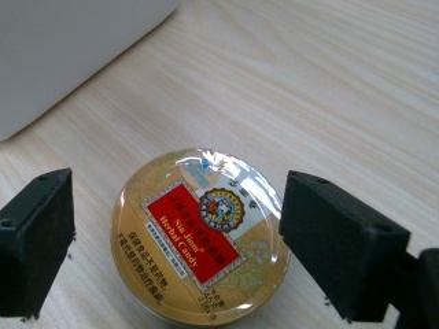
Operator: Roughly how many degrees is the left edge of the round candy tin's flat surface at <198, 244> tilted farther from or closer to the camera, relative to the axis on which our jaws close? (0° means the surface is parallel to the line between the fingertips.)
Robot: Farther by 5°
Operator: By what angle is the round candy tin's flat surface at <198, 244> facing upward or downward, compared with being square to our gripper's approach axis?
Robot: Up by 45°
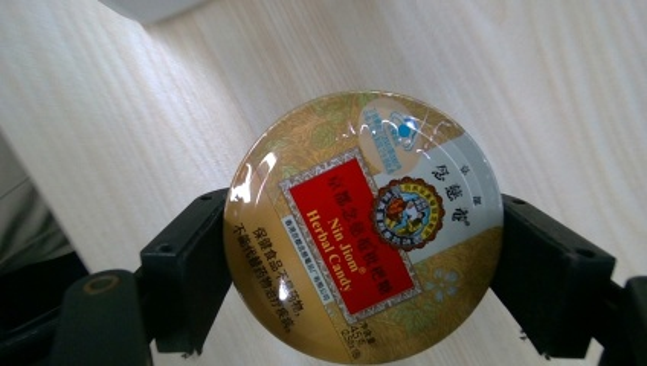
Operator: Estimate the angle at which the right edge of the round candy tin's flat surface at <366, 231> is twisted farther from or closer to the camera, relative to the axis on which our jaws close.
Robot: 0°
